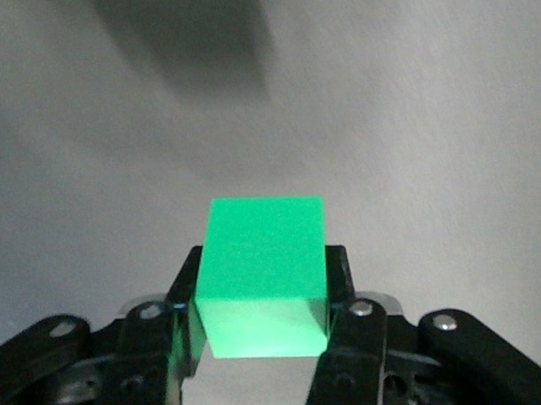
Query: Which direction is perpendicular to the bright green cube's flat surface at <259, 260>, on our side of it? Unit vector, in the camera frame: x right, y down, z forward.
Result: [-0.06, -0.68, -0.73]
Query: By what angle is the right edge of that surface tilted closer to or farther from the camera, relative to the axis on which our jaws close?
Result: 0°.
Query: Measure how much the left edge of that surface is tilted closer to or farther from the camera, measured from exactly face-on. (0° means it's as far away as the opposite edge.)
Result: Farther by 5°.
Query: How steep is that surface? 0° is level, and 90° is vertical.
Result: 86°.
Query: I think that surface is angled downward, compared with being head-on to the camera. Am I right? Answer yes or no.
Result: No.
